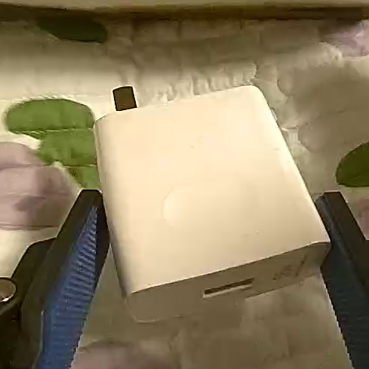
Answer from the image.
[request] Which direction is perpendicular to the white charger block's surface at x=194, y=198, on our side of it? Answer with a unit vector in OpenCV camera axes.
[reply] [-0.03, -0.52, -0.85]
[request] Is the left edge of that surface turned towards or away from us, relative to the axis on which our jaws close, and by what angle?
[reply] 0°
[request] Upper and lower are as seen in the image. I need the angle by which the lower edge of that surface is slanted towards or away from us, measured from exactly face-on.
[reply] 30° towards
